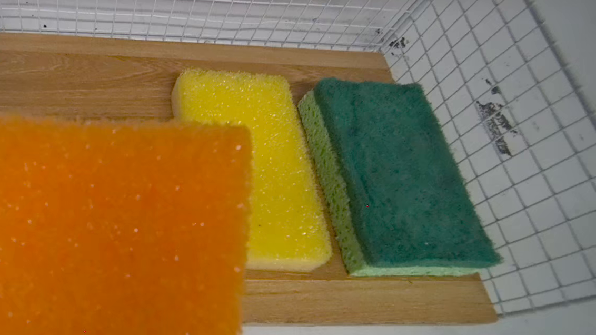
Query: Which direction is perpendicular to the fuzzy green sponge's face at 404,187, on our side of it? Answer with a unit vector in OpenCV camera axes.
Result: (0.49, -0.55, -0.68)
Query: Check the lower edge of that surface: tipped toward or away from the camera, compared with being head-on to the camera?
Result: toward the camera
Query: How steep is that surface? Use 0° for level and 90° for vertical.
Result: 1 degree
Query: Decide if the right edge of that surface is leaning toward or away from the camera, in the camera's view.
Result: away from the camera
